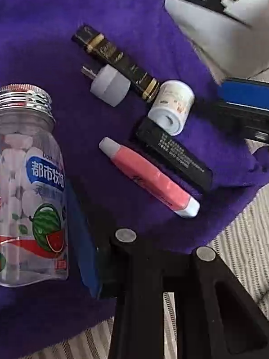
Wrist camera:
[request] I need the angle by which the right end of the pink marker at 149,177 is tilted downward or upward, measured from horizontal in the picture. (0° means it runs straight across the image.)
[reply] down by 38 degrees
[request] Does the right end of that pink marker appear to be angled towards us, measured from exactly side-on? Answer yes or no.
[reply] no
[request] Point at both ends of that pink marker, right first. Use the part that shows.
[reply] 196,215 and 101,140
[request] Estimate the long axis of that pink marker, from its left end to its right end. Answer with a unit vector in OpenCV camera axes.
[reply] [0.75, 0.57, 0.33]
